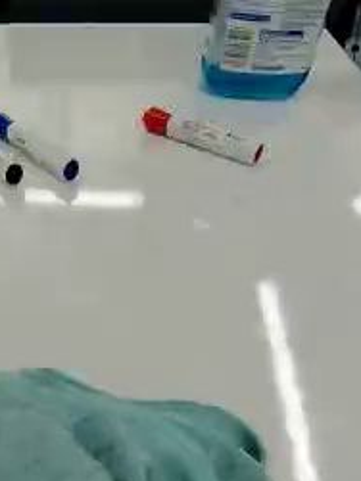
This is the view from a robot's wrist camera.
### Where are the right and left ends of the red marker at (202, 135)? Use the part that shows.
(262, 156) and (142, 116)

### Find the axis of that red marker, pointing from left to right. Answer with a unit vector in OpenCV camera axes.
(0.85, 0.38, -0.37)

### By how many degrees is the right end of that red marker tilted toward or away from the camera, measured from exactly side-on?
24° toward

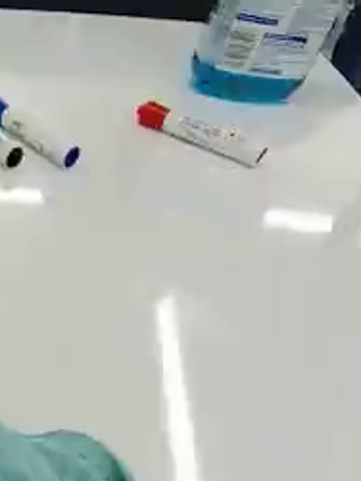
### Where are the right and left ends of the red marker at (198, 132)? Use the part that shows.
(262, 156) and (137, 110)

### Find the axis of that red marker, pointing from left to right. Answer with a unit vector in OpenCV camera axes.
(0.85, 0.48, -0.21)

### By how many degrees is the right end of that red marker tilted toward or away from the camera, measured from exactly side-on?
16° toward

